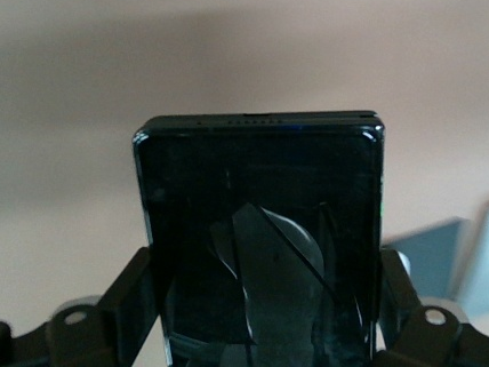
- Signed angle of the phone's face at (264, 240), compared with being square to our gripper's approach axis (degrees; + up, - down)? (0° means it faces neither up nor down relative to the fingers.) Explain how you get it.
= Normal (right, down, forward): [-0.14, 0.47, -0.87]
Fingers: [0.11, -0.27, 0.95]
Result: -12
